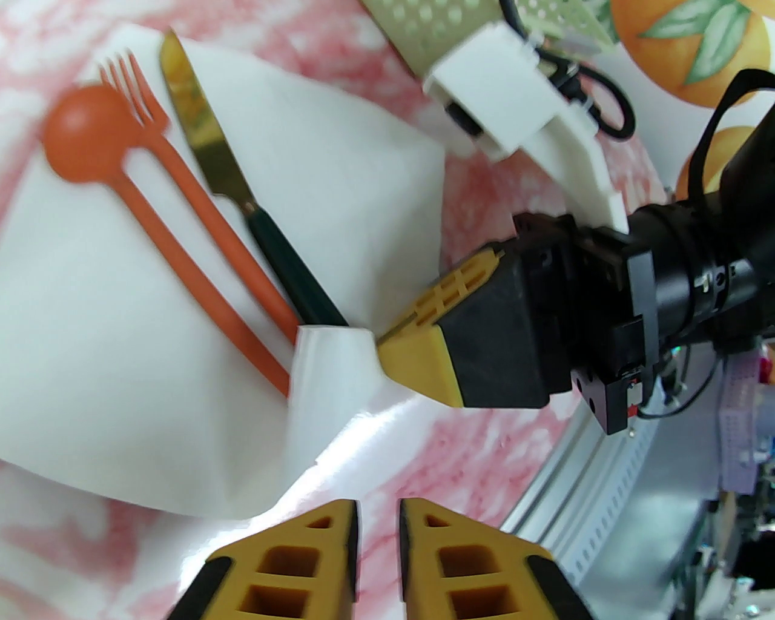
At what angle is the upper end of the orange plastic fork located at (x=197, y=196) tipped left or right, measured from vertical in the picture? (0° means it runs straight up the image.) left by 33 degrees
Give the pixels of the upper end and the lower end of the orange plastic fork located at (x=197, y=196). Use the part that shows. (x=114, y=56) and (x=298, y=339)
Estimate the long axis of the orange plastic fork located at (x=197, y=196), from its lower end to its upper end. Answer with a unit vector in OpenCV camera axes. x=-0.57, y=-0.80, z=-0.19
